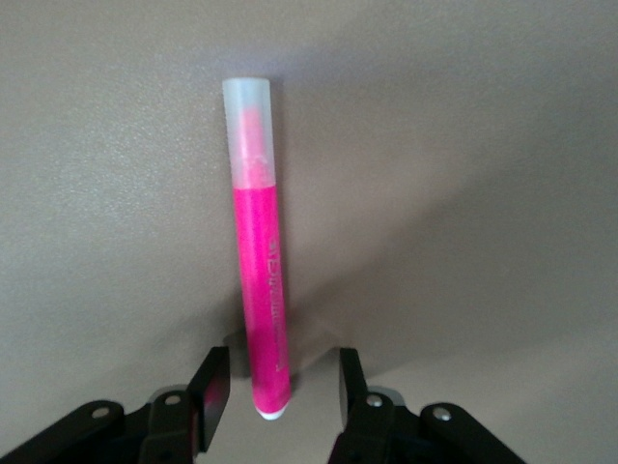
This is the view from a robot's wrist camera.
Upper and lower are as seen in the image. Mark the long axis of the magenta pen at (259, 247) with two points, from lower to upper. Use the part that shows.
(275, 419) and (244, 78)
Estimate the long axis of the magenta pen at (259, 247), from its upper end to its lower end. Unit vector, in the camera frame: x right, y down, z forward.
x=0.05, y=0.96, z=0.26
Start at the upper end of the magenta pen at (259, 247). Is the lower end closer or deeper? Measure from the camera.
Deeper.
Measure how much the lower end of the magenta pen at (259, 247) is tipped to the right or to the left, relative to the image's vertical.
Right by 5°.
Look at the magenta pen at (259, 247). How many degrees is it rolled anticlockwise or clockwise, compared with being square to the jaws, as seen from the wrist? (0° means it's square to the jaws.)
Anticlockwise by 2°.
